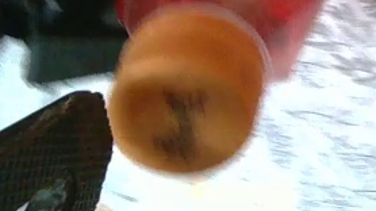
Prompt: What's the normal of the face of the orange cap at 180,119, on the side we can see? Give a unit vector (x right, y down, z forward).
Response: x=-0.23, y=0.48, z=-0.85

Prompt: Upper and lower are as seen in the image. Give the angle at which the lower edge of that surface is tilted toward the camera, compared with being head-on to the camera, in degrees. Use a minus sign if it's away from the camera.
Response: -31

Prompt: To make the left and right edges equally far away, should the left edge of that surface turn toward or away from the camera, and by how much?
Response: turn it toward the camera by 16 deg

